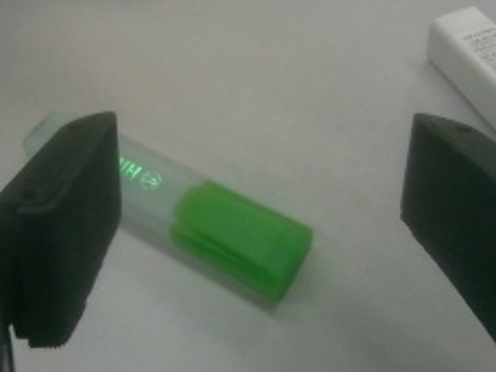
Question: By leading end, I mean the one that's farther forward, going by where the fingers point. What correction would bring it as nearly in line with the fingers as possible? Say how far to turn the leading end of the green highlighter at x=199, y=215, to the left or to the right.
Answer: turn it 52° right

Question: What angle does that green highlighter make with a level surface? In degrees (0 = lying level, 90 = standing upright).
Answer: 2°

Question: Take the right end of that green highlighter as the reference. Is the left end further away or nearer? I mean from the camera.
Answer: further away

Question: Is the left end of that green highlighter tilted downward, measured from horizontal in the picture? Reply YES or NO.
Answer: NO

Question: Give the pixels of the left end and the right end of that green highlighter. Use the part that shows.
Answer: x=106, y=159 and x=296, y=273

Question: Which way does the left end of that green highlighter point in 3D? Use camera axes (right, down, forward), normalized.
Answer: x=-0.81, y=-0.41, z=0.42

